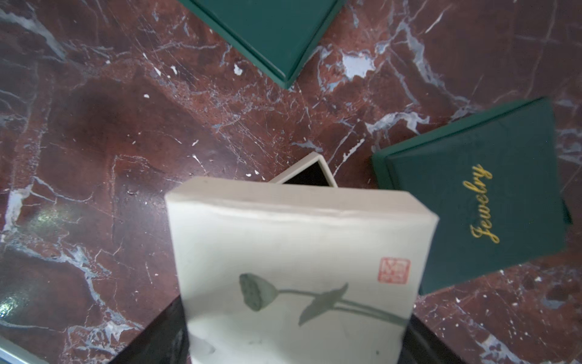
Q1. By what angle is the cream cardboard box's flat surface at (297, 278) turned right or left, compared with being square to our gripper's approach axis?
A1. 7 degrees left

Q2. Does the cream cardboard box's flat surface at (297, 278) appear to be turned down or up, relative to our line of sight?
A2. down

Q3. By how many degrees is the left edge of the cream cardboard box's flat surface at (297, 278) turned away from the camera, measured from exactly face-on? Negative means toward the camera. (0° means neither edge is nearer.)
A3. 5

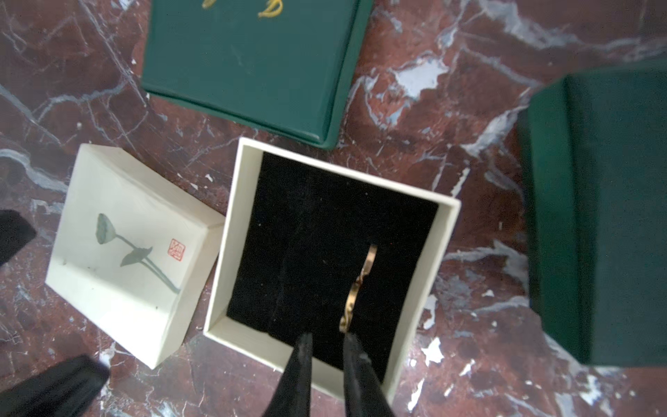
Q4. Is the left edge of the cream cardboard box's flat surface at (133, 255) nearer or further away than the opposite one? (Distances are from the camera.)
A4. further away

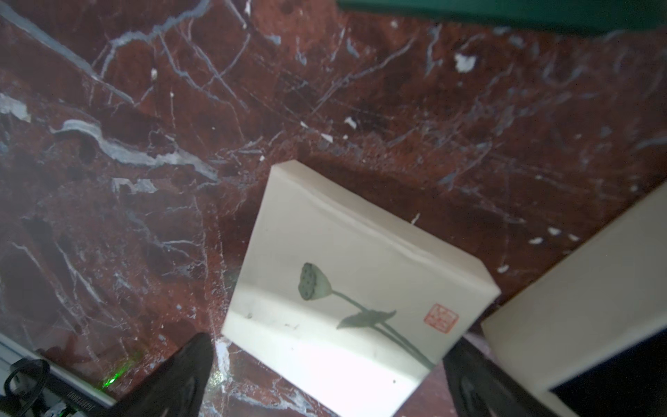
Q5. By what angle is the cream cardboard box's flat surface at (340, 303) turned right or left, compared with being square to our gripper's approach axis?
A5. 16 degrees left

